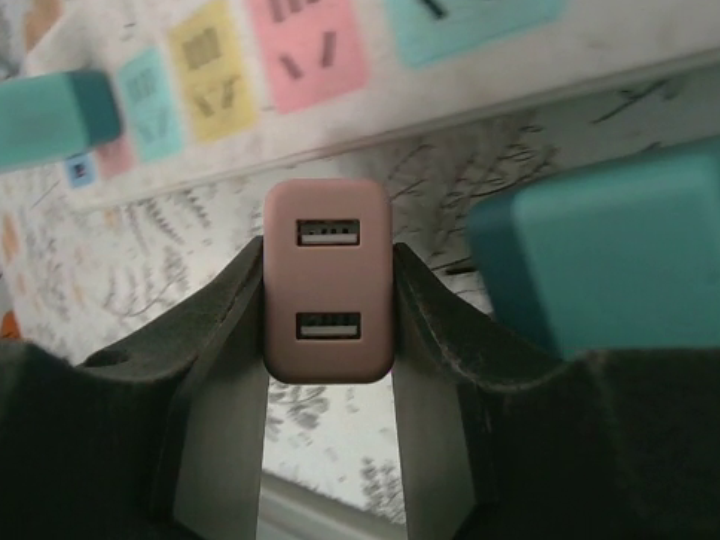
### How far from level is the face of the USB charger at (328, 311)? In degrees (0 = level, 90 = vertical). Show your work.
Normal (right, down, forward): (0.04, 0.13, -0.99)
Up: (-0.70, 0.34, -0.63)
Result: 50°

